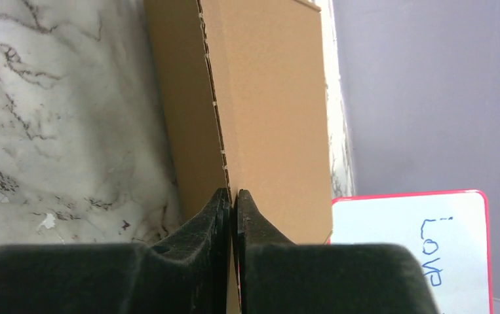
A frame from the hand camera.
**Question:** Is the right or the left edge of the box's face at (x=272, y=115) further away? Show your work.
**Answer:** Normal (right, down, forward): [0.82, 0.03, -0.57]
Result: the right edge

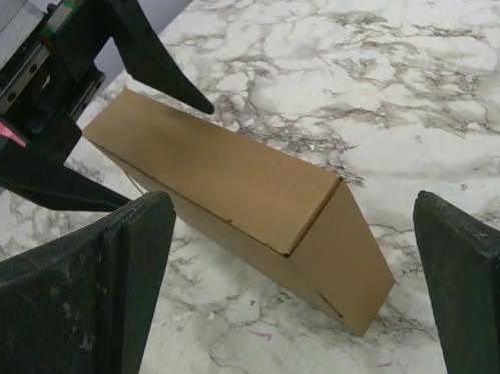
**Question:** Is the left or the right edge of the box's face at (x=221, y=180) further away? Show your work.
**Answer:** Normal (right, down, forward): [-0.41, -0.54, -0.74]
Result: the left edge

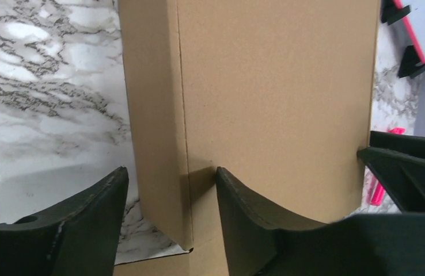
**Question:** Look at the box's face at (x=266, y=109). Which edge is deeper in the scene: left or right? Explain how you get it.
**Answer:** Normal (right, down, forward): [0.65, 0.12, -0.75]
Result: the right edge

